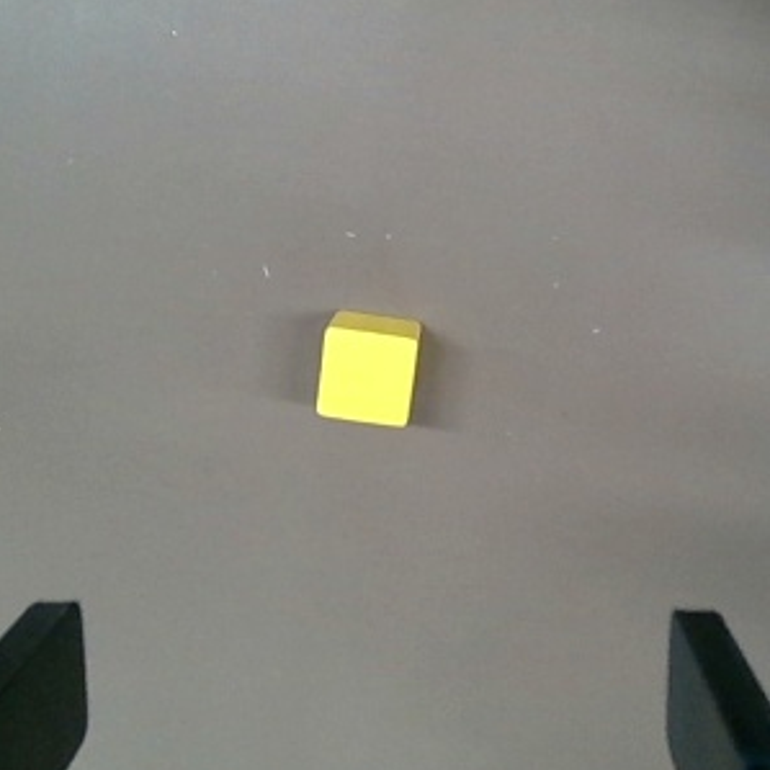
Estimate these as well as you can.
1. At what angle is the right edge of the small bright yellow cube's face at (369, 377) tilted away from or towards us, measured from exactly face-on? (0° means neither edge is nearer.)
towards us by 7 deg
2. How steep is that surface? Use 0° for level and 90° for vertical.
1 deg
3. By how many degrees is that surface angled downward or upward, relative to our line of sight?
downward by 14 deg
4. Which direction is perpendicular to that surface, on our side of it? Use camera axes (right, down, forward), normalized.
[-0.10, 0.25, -0.96]
